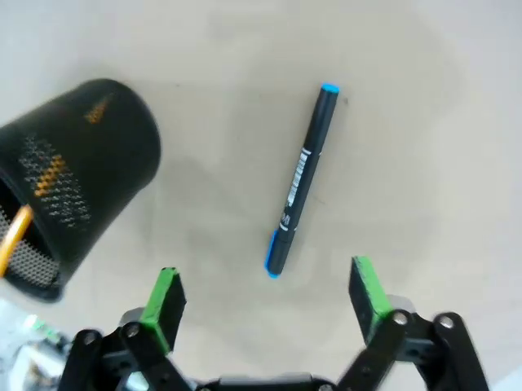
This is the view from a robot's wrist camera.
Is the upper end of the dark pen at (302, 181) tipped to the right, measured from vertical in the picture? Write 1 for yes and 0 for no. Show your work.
Ends: upper (331, 84); lower (269, 276)
Result: 1
